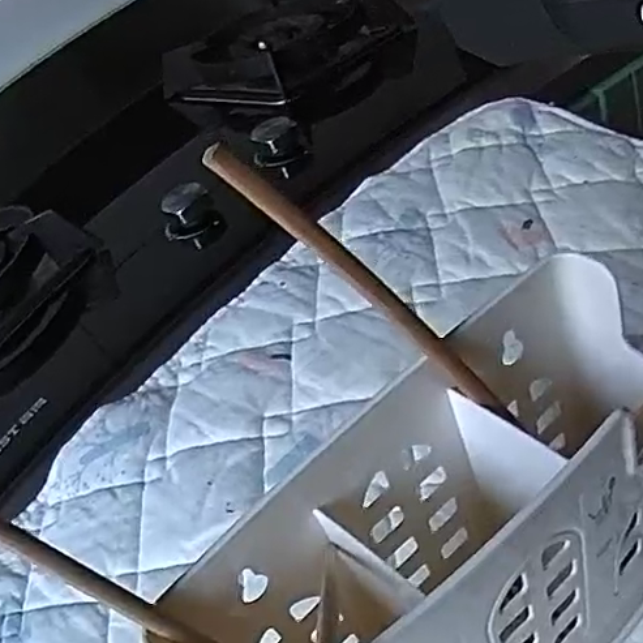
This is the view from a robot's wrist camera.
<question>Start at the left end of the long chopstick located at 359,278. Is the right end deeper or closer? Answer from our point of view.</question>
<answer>Deeper</answer>
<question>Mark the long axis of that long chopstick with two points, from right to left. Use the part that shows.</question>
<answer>503,418 and 206,150</answer>
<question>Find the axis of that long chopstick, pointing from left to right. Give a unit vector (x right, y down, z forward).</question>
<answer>(0.69, 0.62, 0.38)</answer>
